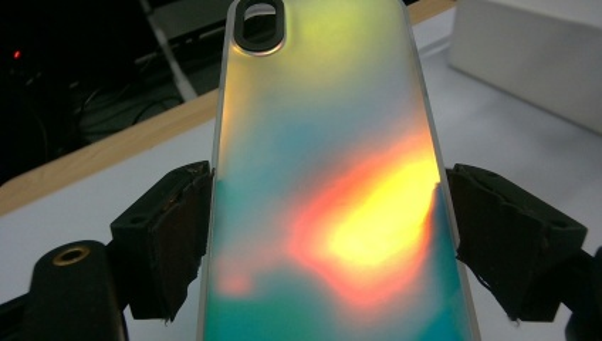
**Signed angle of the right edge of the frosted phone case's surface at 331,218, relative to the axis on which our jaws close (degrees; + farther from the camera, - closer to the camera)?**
-1

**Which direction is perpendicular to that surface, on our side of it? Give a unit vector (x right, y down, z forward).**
x=-0.01, y=-0.25, z=-0.97

